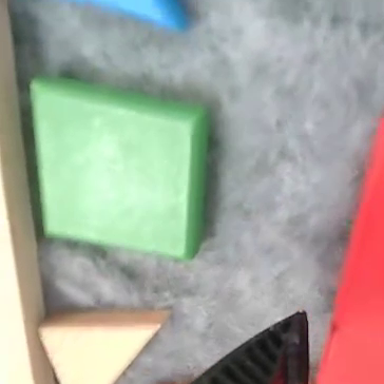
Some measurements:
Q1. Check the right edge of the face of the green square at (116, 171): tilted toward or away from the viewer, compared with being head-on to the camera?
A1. toward

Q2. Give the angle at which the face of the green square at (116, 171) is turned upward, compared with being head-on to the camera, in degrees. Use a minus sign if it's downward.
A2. -25

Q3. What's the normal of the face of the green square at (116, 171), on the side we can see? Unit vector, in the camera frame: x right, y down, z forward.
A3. x=-0.26, y=0.43, z=-0.87

